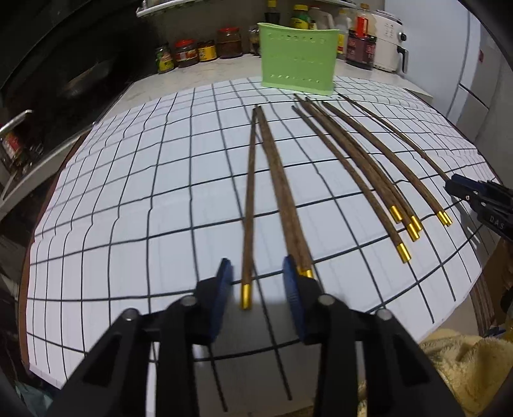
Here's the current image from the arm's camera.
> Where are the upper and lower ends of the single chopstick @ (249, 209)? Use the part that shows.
(254, 108) and (246, 310)
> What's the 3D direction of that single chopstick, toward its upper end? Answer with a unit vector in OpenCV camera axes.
(0.01, -0.80, 0.59)
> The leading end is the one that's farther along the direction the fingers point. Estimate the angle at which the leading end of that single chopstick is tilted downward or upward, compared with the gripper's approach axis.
Up by 41°.
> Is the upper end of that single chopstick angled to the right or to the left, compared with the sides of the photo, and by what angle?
Right by 2°.
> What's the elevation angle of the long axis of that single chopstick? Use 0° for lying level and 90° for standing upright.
0°.
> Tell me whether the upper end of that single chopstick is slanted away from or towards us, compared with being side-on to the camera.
Away.
